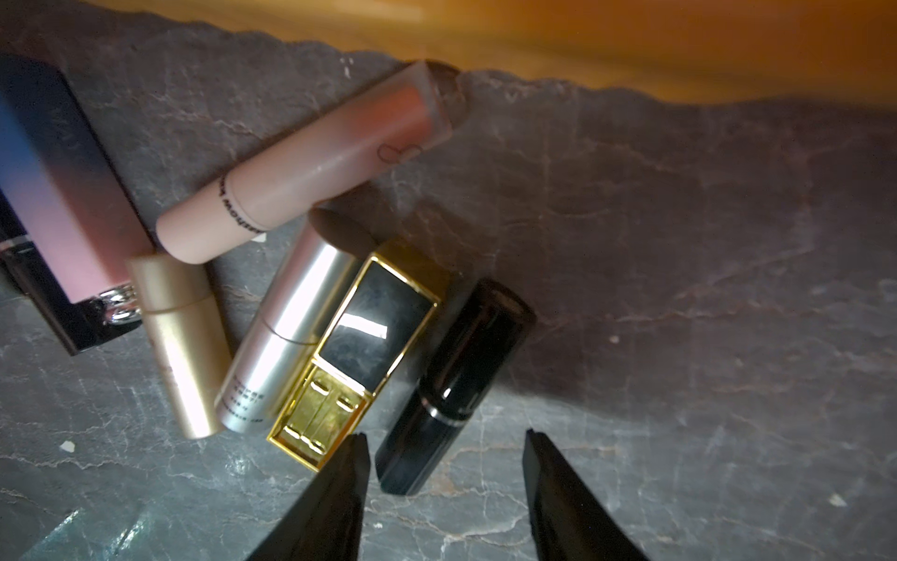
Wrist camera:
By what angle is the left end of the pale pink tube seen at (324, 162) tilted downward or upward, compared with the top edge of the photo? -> Down by 27 degrees.
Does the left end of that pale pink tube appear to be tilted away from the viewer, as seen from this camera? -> Yep.
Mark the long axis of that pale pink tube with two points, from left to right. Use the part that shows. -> (163, 246) and (462, 90)
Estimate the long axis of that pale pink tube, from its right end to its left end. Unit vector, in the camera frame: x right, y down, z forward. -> (-0.92, 0.35, 0.17)
